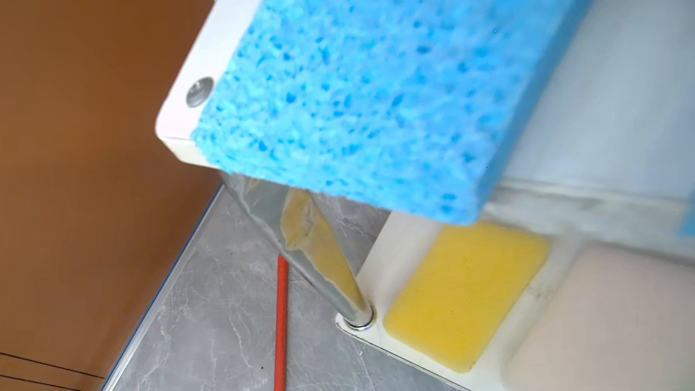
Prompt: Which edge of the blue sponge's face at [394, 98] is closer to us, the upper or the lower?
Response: The lower edge.

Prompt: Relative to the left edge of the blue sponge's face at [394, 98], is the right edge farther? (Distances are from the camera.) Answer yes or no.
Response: No.

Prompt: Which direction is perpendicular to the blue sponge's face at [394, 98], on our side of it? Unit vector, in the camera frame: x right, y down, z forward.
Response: x=-0.26, y=-0.52, z=-0.82

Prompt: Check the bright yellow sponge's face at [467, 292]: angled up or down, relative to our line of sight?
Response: Up.

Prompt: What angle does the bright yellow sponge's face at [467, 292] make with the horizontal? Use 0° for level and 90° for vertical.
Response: 2 deg.

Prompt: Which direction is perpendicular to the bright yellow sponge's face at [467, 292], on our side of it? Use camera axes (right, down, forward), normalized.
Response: x=-0.27, y=-0.51, z=-0.82

